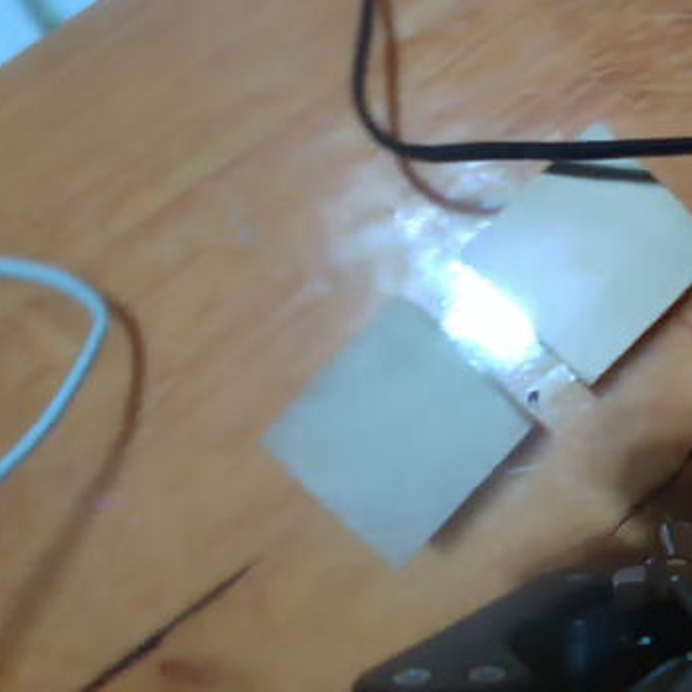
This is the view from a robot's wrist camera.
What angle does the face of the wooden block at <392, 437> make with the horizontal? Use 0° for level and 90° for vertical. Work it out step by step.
Normal (right, down, forward): [-0.21, -0.06, -0.98]
Up: [-0.24, -0.04, -0.97]
Result: 2 deg.
